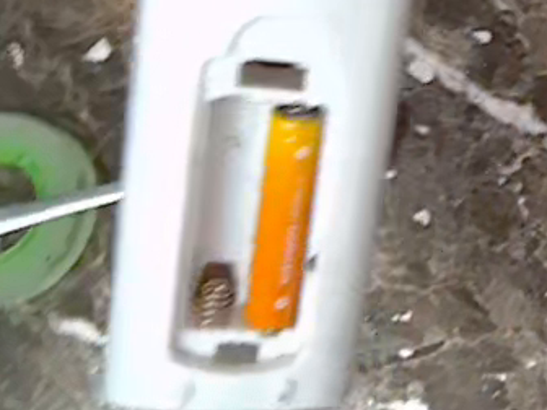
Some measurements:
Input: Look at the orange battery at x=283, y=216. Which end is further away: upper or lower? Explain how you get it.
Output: Ends: lower x=269, y=332; upper x=298, y=105
Axis, upper to lower (right, down, forward): [-0.09, 0.90, 0.43]
Result: lower
